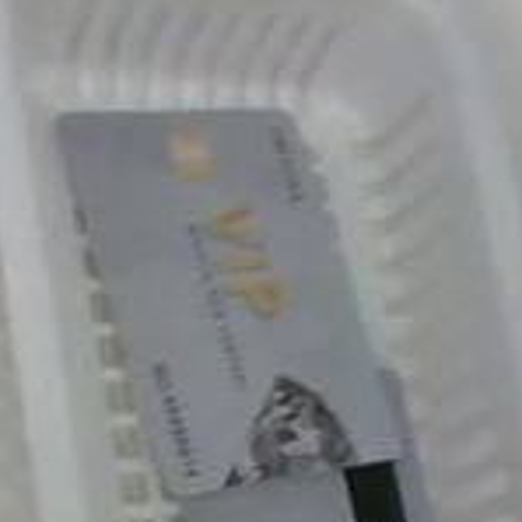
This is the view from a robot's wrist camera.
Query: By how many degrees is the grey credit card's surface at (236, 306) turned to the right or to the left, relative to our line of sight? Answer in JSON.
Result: {"direction": "right", "degrees": 22}
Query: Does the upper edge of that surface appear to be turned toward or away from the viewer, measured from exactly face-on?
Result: away
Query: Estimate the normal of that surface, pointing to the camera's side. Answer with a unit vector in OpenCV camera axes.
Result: [0.36, -0.42, -0.84]
